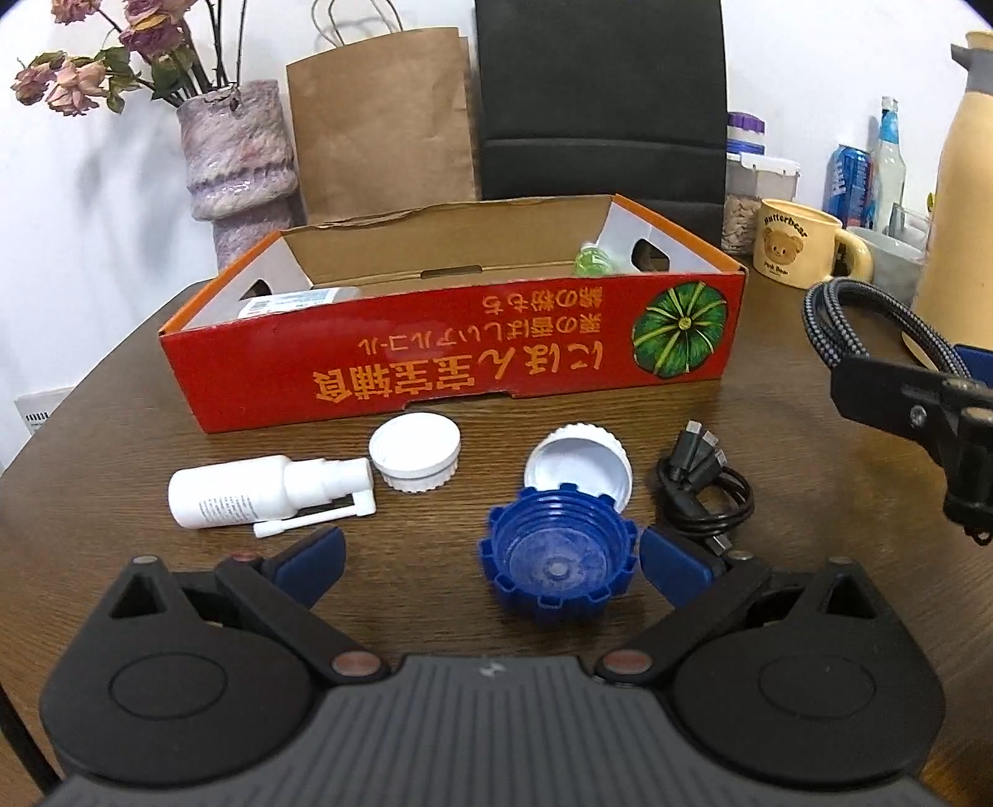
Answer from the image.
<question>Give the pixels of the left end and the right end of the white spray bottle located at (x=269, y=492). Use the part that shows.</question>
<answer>(x=167, y=501) and (x=373, y=481)</answer>
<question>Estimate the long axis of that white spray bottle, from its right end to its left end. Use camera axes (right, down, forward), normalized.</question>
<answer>[-0.96, 0.10, -0.25]</answer>
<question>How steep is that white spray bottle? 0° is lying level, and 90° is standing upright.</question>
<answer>7°</answer>
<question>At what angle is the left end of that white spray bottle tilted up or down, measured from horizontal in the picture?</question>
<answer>6° down</answer>
